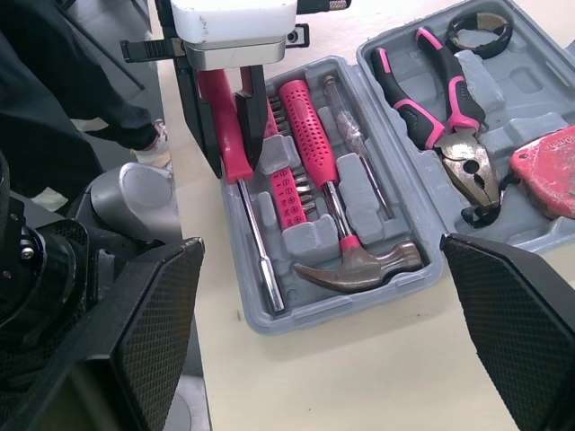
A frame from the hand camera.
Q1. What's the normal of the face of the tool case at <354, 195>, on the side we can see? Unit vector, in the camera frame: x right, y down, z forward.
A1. (-0.23, -0.46, -0.86)

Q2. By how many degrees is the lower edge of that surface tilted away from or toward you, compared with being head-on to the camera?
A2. toward me by 31 degrees

